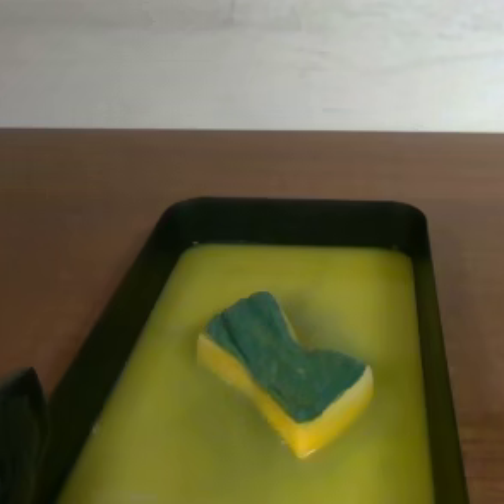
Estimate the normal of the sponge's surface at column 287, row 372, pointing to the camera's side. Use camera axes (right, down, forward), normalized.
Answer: x=-0.10, y=-0.79, z=-0.61
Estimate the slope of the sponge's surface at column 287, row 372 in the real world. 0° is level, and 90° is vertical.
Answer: 3 degrees
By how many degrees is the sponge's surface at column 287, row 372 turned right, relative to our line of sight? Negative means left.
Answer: -5
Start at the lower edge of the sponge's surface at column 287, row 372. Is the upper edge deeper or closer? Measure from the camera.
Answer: Deeper
